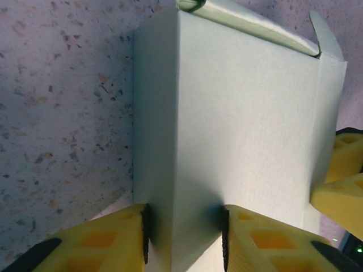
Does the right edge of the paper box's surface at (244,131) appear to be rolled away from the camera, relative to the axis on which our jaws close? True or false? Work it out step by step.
Normal (right, down, forward): (0.59, 0.14, -0.79)
Line between the fingertips: (1.00, 0.00, -0.02)
Result: true
